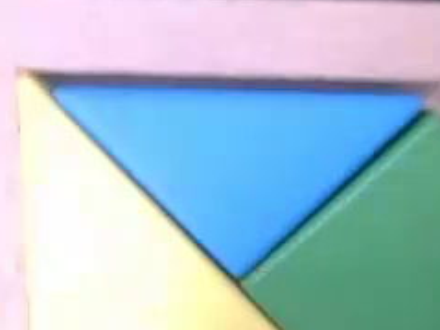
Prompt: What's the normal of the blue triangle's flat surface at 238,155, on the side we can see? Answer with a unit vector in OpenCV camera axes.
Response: (-0.05, 0.13, -0.99)

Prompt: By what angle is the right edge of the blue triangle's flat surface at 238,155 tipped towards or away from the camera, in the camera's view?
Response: Towards by 1°.

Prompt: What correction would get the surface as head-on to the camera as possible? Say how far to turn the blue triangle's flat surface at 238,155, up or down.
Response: Turn it up by 7°.

